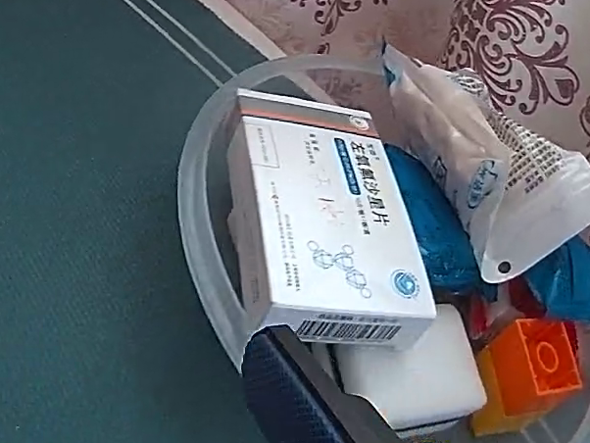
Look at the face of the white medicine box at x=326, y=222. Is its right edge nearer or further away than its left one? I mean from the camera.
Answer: further away
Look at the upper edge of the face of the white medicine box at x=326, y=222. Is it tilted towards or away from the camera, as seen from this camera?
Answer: away
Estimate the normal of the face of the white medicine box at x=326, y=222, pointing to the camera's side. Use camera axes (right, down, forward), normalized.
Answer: (0.37, -0.63, -0.68)
